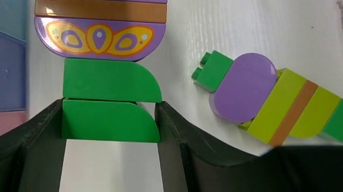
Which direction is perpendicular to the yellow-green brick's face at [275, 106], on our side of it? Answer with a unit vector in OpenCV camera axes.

[0.00, -0.02, -1.00]

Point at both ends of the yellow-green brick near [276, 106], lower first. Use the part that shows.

[258, 138] and [296, 72]

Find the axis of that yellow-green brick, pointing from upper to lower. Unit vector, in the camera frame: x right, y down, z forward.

[-0.50, 0.87, -0.02]

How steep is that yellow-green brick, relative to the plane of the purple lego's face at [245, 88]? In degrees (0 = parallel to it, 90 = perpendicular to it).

0°

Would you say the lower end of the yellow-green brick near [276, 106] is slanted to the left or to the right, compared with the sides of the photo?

left

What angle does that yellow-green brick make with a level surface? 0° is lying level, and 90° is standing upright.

0°

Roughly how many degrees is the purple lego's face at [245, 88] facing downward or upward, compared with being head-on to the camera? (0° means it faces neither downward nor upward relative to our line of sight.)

up by 3°

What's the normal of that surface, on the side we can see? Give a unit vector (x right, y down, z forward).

[-0.01, -0.02, -1.00]

